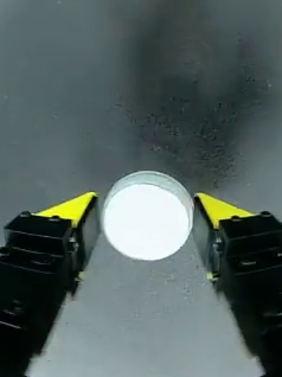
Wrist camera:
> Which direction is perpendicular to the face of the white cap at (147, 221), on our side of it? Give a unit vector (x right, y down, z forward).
x=-0.07, y=0.16, z=-0.98
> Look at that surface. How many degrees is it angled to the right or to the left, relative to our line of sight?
To the left by 3°.
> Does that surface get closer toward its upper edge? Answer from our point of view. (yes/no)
Yes.
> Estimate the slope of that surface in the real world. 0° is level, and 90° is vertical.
3°.
